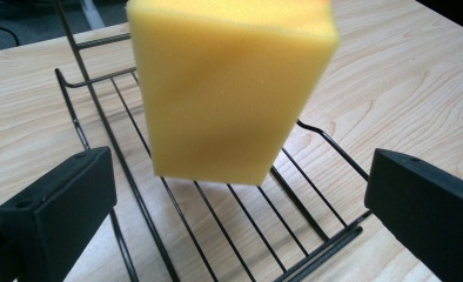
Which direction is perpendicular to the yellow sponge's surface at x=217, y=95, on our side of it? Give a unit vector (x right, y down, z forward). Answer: x=0.01, y=0.80, z=-0.60
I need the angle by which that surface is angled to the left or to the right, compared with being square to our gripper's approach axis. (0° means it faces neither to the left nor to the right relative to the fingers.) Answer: 2° left.
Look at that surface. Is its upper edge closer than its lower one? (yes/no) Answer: Yes.
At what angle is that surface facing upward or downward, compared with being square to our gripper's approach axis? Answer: 36° down.
